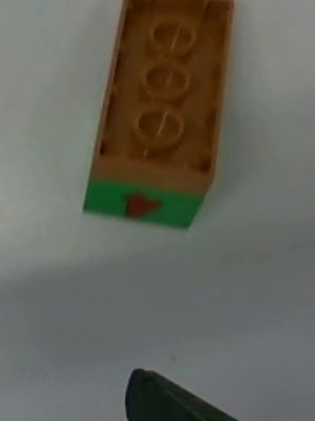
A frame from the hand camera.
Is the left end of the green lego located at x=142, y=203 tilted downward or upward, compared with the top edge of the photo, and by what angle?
10 degrees up.

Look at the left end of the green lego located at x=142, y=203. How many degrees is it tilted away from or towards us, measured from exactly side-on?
4 degrees towards.

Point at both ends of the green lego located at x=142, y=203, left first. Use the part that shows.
x=86, y=193 and x=199, y=213

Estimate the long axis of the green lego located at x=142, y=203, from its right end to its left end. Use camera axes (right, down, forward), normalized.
(-0.98, -0.19, -0.09)

